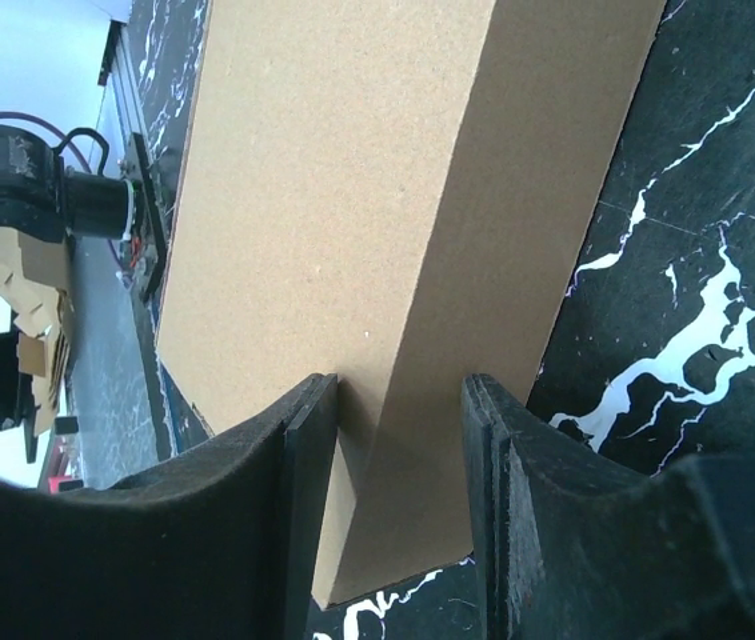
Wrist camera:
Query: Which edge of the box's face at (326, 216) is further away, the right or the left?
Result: the left edge
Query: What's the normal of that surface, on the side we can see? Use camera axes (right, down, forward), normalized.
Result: x=-0.78, y=-0.04, z=-0.62
